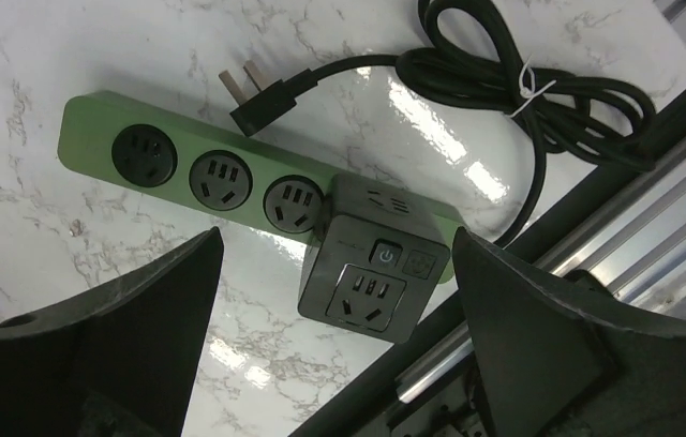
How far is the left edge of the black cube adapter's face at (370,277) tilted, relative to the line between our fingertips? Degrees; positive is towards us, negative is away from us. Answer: 0
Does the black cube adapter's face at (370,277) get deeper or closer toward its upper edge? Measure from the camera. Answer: closer
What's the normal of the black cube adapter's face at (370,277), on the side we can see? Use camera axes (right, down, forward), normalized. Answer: [0.01, 0.39, -0.92]
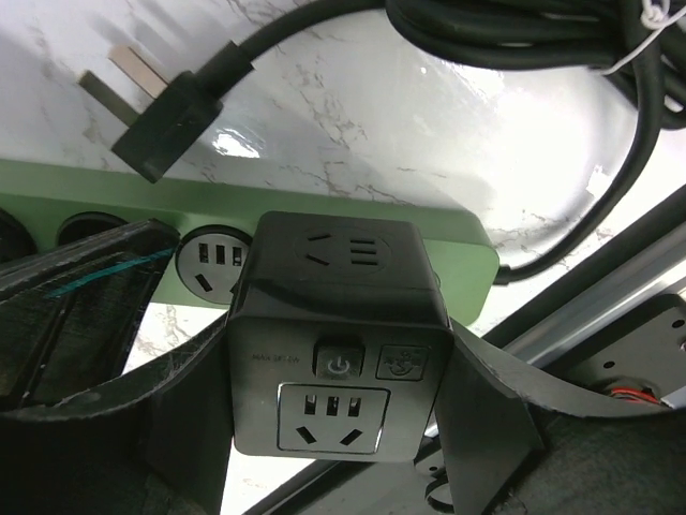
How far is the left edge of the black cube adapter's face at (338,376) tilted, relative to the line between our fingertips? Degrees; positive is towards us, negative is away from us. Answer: 1
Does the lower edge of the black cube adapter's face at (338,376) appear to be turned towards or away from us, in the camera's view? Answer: away
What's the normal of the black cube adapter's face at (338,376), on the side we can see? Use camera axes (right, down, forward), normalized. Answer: [0.03, 0.49, -0.87]
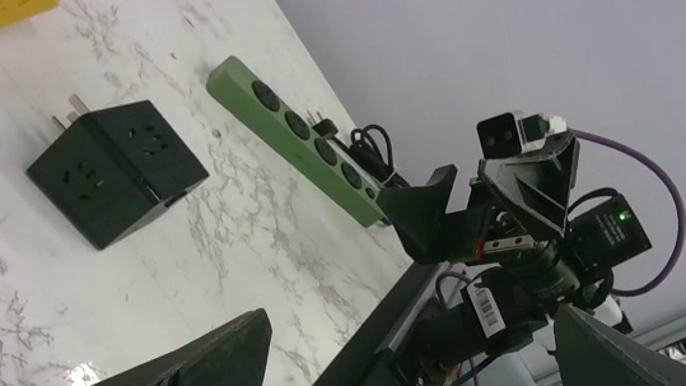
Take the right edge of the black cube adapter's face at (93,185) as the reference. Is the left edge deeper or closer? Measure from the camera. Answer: deeper
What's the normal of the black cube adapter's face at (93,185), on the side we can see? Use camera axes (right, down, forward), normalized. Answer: [-0.25, 0.33, -0.91]
